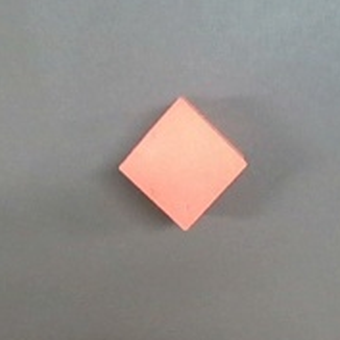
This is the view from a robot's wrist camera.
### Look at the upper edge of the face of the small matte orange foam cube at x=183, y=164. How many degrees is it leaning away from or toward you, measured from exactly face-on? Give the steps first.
Normal (right, down, forward): [-0.10, 0.06, -0.99]
Result: Toward by 3 degrees.

